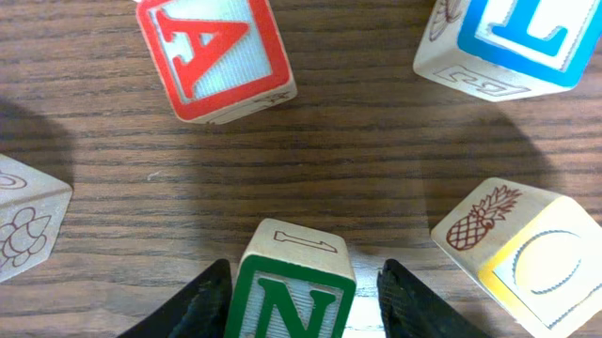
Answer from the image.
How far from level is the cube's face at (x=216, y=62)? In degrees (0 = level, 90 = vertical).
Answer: 2°
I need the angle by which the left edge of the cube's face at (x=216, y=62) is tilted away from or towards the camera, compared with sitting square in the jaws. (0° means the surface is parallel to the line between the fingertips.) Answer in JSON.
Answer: {"direction": "away", "degrees": 1}
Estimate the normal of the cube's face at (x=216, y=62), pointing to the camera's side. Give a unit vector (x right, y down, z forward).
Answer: x=-0.03, y=0.17, z=-0.99
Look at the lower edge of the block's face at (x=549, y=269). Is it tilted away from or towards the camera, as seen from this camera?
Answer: away
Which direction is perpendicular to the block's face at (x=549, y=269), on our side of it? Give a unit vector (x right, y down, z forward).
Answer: x=-0.03, y=0.13, z=-0.99
